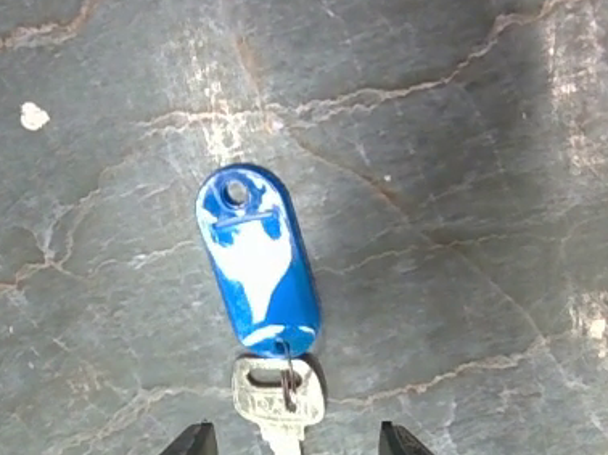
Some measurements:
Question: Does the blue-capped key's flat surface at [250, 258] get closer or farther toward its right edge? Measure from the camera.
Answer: closer

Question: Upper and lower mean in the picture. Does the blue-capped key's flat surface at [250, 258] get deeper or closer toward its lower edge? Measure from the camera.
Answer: deeper

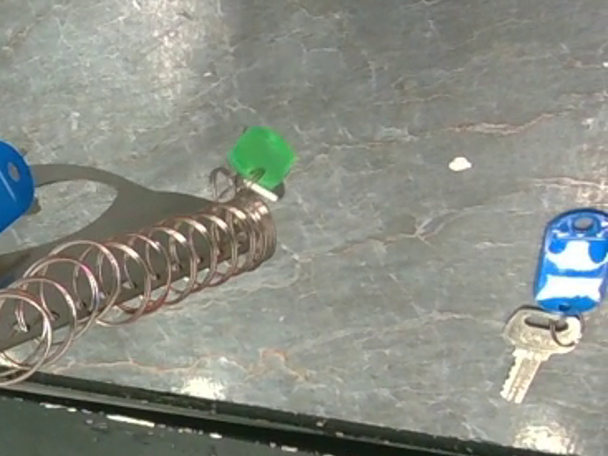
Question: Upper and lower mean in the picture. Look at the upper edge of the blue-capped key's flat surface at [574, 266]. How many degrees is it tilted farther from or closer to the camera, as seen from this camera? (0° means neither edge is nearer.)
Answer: 27° closer to the camera

